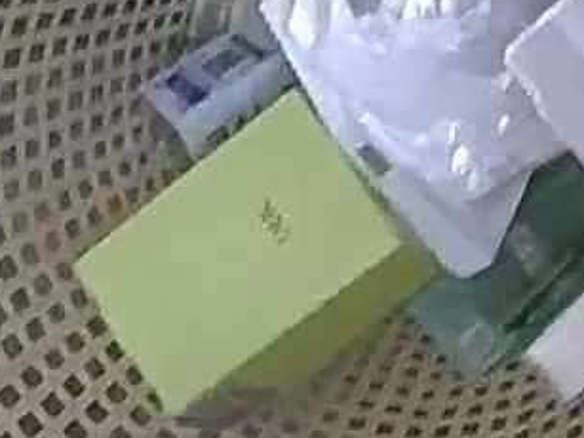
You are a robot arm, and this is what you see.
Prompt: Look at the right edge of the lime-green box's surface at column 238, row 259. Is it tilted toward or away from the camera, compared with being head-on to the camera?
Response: Toward the camera.

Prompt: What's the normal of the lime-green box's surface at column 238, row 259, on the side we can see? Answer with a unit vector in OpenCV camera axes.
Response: (-0.34, -0.13, -0.93)

